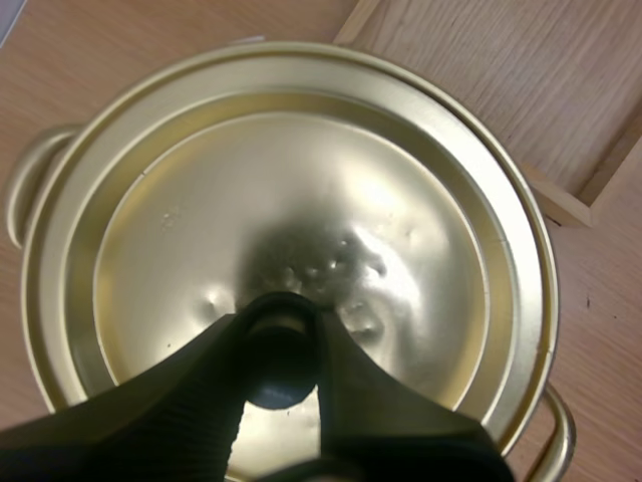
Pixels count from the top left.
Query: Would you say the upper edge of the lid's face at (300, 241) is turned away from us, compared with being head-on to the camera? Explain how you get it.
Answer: Normal (right, down, forward): (-0.02, 0.15, -0.99)
Result: No
